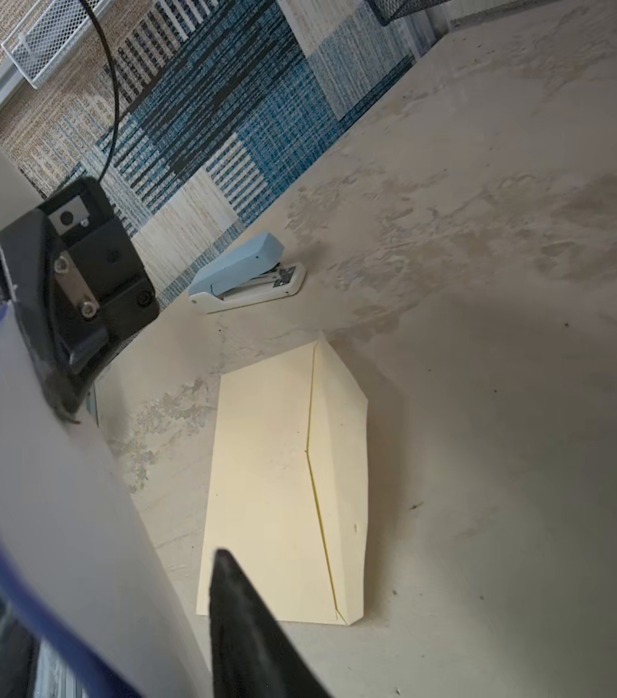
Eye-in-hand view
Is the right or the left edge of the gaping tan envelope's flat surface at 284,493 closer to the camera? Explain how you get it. Normal (right, down, forward): x=-0.46, y=-0.61, z=-0.65
Result: Right
